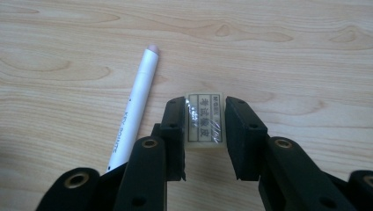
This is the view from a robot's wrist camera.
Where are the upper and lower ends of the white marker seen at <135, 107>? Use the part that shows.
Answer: <155, 45> and <115, 173>
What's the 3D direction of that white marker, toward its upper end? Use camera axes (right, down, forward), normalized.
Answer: [0.17, -0.90, 0.41]
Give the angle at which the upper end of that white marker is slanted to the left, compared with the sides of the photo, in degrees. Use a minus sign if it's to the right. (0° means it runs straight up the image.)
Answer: -17
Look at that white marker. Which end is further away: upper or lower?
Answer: the upper end
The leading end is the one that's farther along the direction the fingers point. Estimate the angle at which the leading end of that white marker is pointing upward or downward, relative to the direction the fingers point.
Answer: 48 deg upward
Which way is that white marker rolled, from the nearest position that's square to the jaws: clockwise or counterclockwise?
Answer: clockwise
